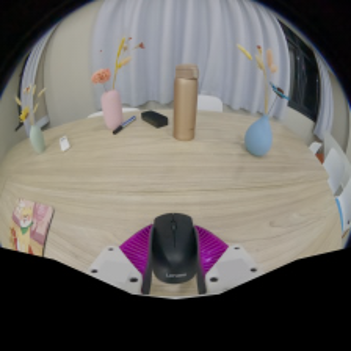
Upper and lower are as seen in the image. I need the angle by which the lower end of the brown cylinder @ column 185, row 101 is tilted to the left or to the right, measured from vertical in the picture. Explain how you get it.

Ends: lower column 183, row 140; upper column 187, row 64
Result: left by 3 degrees

